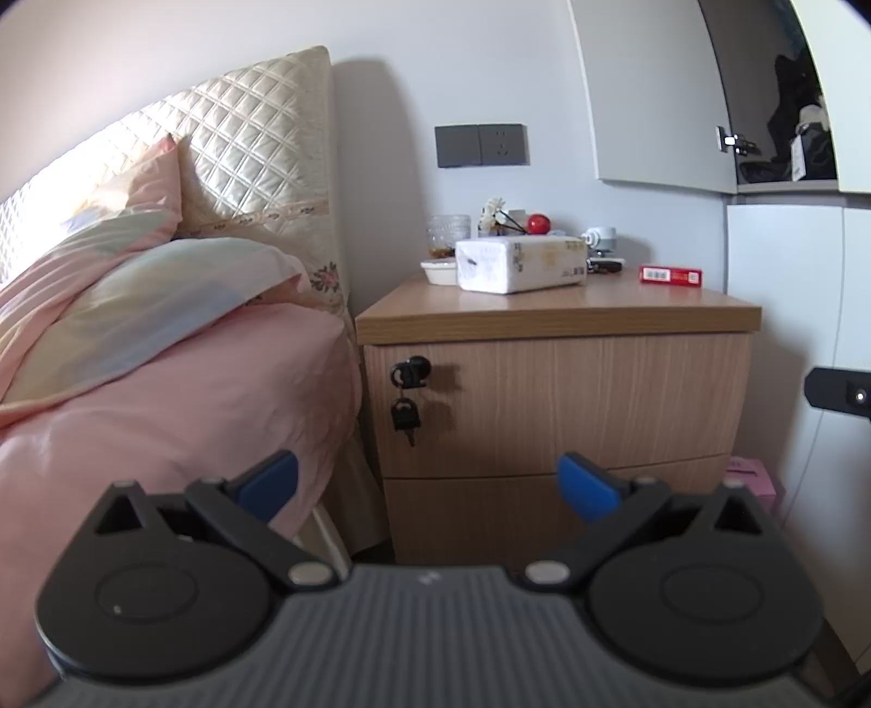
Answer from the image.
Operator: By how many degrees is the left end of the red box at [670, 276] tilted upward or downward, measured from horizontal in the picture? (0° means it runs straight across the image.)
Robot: Upward by 6 degrees
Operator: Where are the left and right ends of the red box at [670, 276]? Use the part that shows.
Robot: [638, 273] and [702, 279]
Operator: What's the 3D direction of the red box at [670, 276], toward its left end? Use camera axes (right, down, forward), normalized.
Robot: (-0.82, -0.12, 0.55)
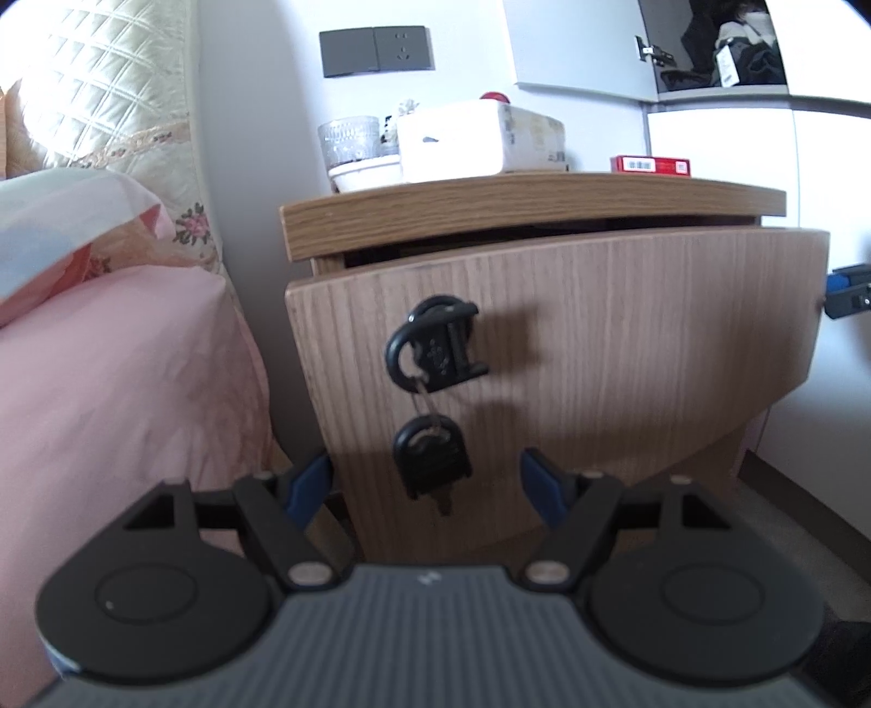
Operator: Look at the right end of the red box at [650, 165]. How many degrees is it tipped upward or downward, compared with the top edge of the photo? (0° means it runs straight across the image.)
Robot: Downward by 4 degrees
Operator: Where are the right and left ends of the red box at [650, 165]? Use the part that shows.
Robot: [690, 169] and [611, 163]
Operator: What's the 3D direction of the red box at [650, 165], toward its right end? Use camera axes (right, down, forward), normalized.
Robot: (0.96, 0.02, -0.28)
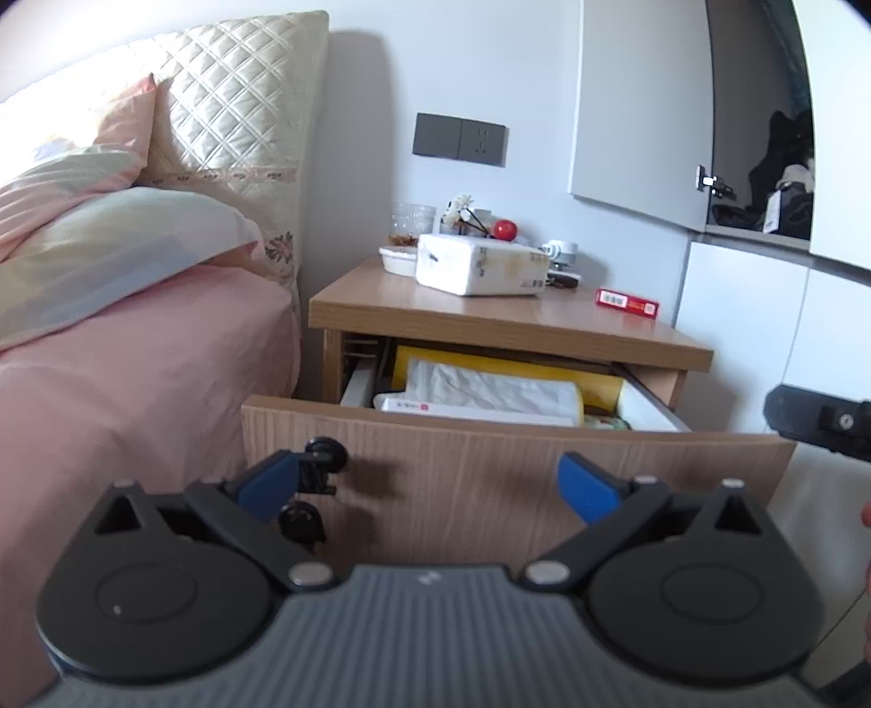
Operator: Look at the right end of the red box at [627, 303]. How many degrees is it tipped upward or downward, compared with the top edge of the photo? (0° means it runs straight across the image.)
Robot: Downward by 15 degrees
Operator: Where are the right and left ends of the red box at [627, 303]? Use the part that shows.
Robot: [659, 312] and [595, 295]
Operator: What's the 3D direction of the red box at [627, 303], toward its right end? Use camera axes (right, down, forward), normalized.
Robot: (0.87, 0.25, -0.42)
